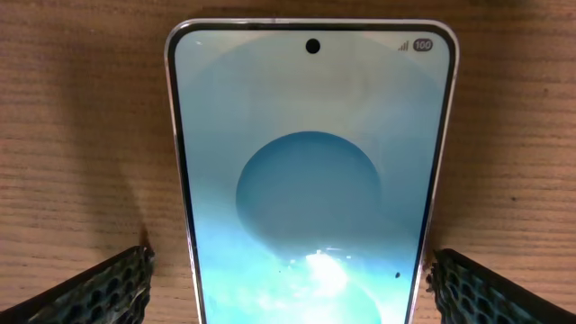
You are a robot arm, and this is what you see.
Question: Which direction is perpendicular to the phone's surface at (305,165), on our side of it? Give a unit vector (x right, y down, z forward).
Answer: [0.00, 0.29, -0.96]

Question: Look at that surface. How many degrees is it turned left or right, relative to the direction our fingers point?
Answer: 1 deg right.

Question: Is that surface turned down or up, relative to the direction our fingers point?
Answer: Up.

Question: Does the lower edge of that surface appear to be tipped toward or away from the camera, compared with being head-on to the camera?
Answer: Away from the camera.

